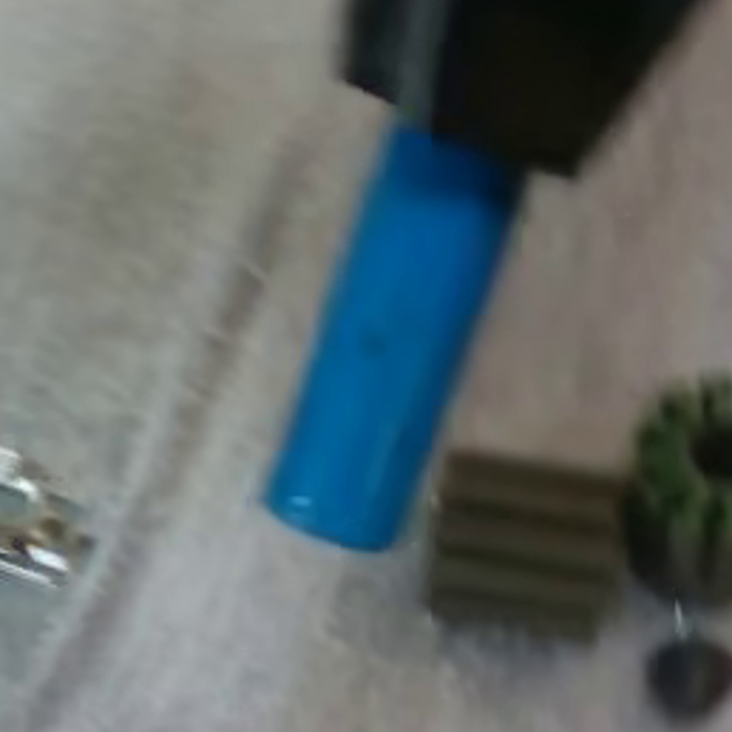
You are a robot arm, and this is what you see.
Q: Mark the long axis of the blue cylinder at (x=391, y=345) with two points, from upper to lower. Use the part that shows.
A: (x=459, y=144) and (x=326, y=540)
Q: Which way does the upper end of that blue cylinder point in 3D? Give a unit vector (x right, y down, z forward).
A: [0.30, -0.92, -0.24]
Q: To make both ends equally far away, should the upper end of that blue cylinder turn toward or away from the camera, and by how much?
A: turn it away from the camera by 13 deg
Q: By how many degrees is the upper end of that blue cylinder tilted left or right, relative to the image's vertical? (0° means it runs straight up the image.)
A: right by 19 deg
